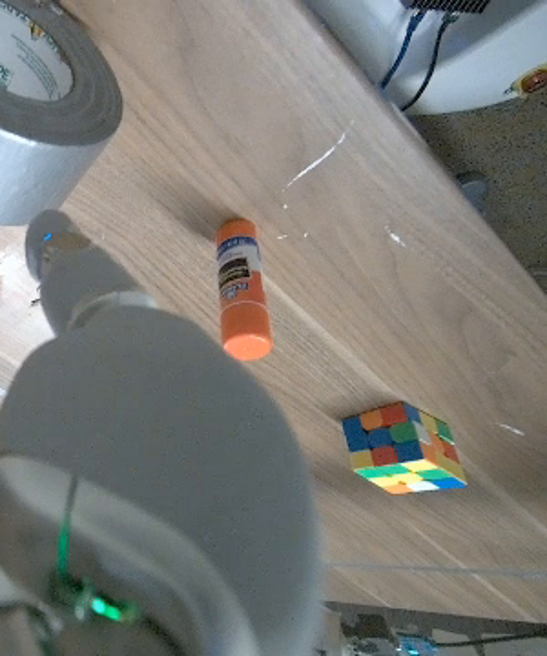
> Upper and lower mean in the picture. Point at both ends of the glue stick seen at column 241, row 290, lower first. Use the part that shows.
column 247, row 360 and column 234, row 219
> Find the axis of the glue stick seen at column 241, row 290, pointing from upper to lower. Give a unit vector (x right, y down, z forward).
x=0.09, y=0.80, z=-0.59
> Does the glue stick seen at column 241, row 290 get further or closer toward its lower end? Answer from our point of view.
Closer.
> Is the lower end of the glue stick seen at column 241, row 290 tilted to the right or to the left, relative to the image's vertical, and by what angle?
5° right.
